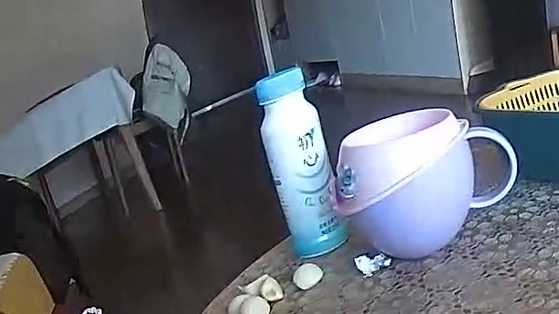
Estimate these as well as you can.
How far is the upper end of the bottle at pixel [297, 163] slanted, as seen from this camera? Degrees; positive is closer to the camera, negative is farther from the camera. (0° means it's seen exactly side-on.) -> 9
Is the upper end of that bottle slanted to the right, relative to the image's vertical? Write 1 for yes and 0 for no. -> 0
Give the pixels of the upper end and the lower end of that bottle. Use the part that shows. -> [277, 72] and [323, 253]
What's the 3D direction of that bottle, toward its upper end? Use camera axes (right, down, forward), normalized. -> (-0.30, -0.94, -0.14)
